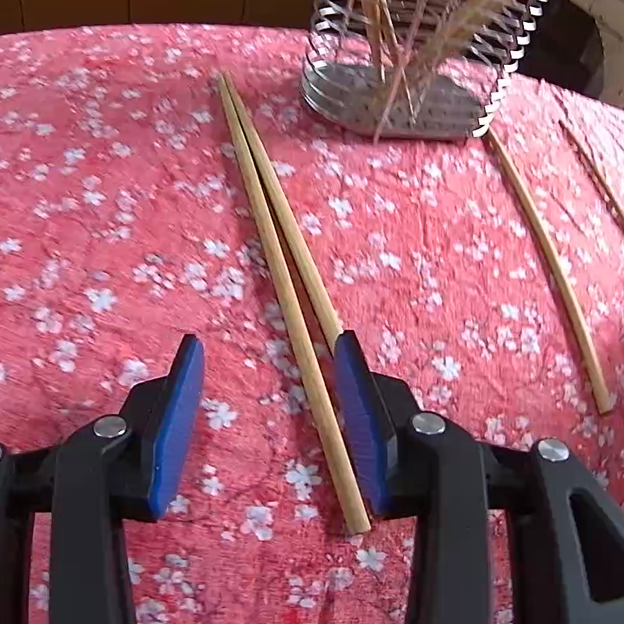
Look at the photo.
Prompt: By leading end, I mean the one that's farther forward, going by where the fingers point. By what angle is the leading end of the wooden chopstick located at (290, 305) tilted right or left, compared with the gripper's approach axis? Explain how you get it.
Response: Ends: upper (218, 74); lower (360, 533)
Axis, lower to upper (right, down, forward): [-0.29, -0.85, 0.44]
Fingers: [-0.10, -0.43, 0.90]
Result: 17 deg left

